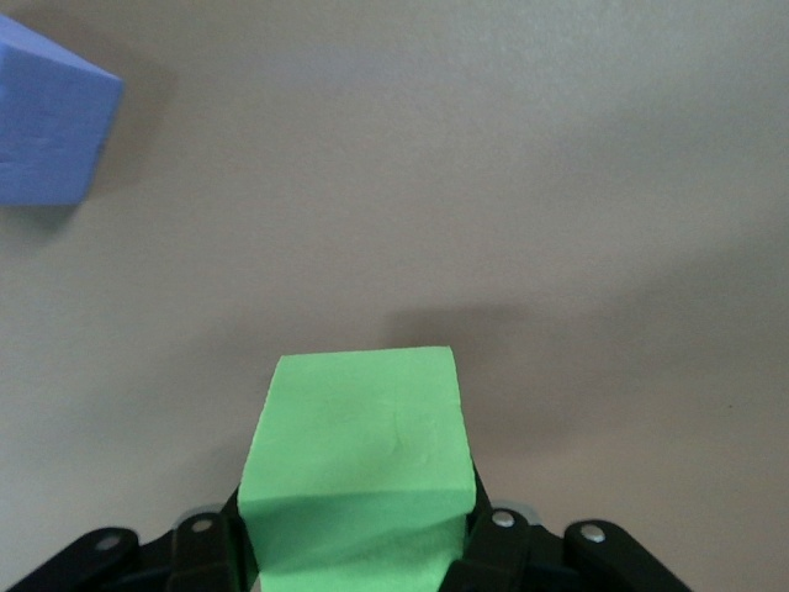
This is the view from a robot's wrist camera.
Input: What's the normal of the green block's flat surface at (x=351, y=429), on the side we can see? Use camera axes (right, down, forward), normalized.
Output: [-0.04, -0.90, -0.44]
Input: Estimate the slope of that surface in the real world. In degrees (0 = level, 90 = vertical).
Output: 77 degrees
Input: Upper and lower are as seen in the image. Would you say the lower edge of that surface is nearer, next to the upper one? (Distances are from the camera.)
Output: Yes
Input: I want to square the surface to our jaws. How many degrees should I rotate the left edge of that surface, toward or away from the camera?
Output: Turn it toward the camera by 2 degrees
